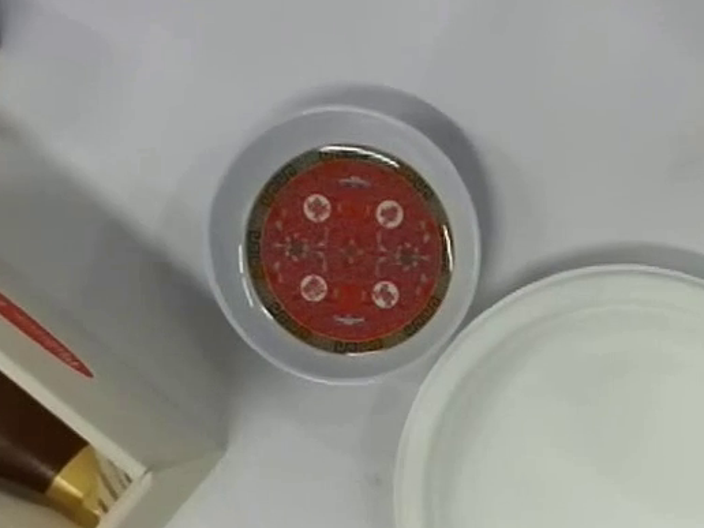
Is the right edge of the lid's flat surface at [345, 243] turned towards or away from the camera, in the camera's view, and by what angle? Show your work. Normal (right, down, forward): x=-0.17, y=-0.06, z=-0.98
Result: 10 degrees towards the camera
